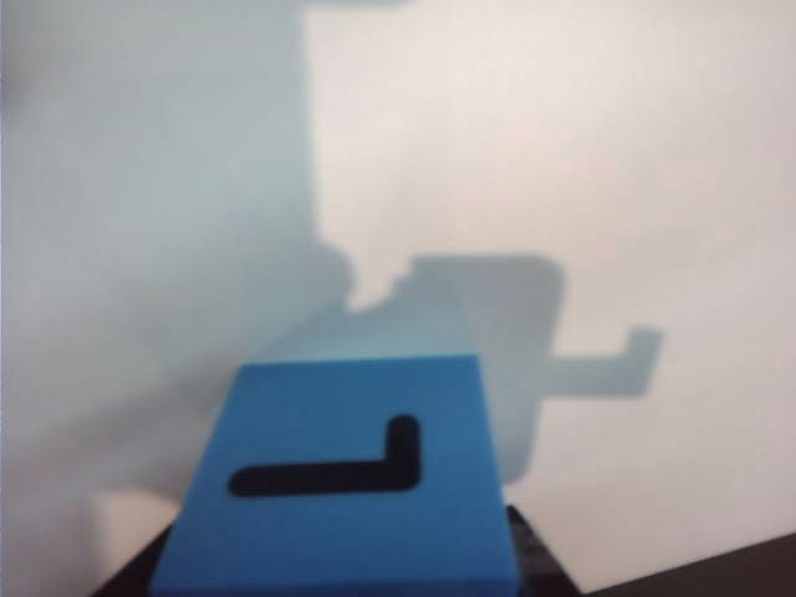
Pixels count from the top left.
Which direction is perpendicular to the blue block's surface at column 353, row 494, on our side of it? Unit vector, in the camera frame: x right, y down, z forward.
x=-0.03, y=-0.88, z=-0.47
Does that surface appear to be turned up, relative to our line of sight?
Yes
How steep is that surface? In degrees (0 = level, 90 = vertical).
87°
